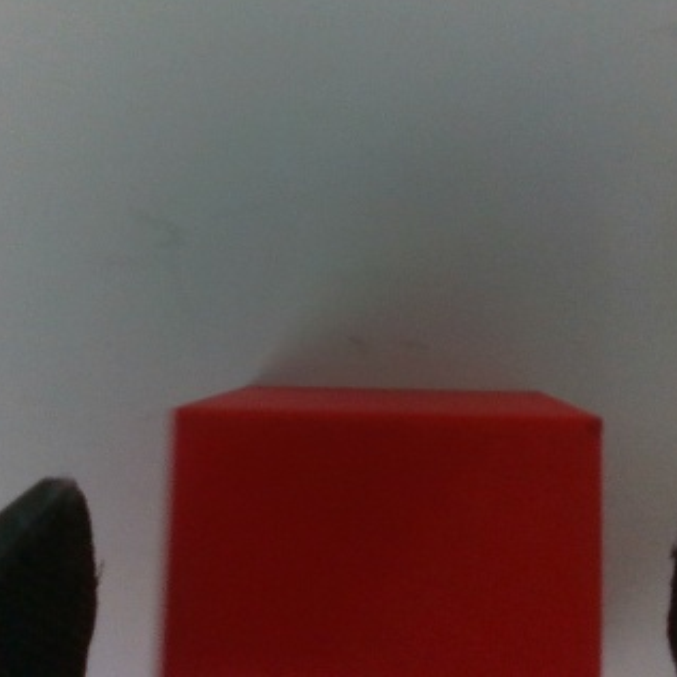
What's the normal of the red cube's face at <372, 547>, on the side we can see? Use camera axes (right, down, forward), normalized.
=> (-0.05, -0.02, -1.00)
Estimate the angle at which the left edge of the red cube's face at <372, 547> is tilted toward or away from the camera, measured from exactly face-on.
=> Away by 1°
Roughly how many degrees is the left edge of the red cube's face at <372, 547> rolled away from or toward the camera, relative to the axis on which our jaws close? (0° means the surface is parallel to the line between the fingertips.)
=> Away by 3°
